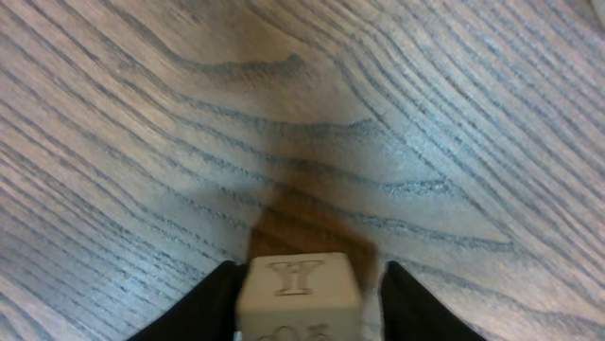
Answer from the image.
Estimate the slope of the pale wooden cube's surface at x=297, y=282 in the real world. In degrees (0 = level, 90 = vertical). 85°
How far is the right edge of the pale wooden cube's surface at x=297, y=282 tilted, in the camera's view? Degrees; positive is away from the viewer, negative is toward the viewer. -3
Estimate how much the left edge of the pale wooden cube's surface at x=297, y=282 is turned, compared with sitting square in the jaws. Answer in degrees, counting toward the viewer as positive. -2
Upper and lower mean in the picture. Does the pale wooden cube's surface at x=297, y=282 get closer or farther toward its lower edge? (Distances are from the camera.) Closer
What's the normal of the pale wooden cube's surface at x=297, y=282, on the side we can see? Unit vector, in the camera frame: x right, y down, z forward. (-0.02, -0.98, -0.21)
